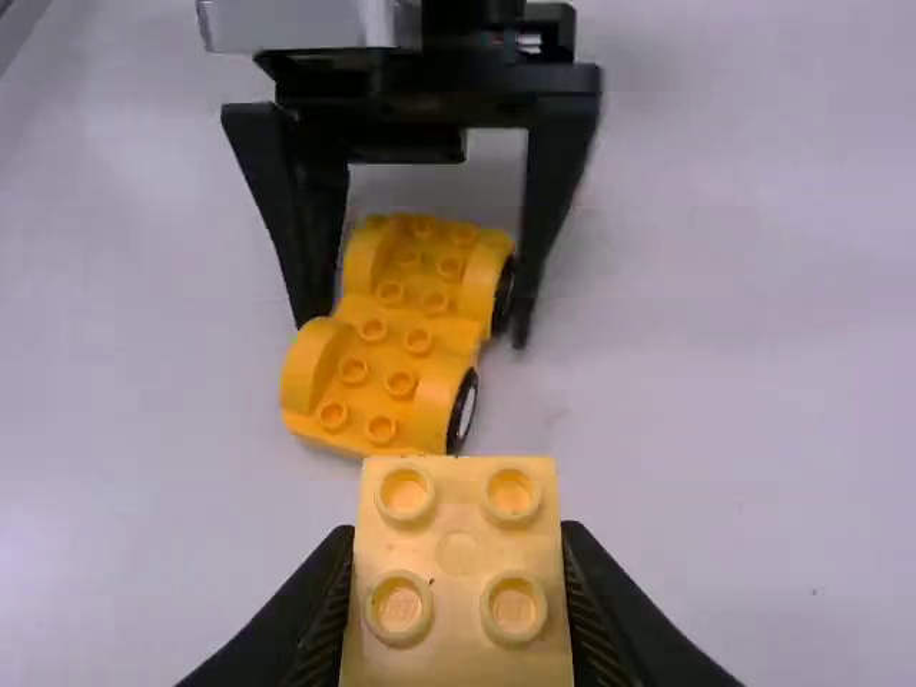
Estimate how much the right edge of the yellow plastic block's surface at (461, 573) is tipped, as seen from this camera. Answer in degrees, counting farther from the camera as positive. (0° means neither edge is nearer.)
-1
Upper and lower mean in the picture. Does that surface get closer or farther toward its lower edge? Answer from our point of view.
Closer
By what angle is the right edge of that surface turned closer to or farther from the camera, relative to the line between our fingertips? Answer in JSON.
{"direction": "none", "degrees": 0}
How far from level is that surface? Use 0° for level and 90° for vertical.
3°
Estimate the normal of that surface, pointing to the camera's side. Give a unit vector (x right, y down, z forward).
(-0.02, -0.52, -0.85)
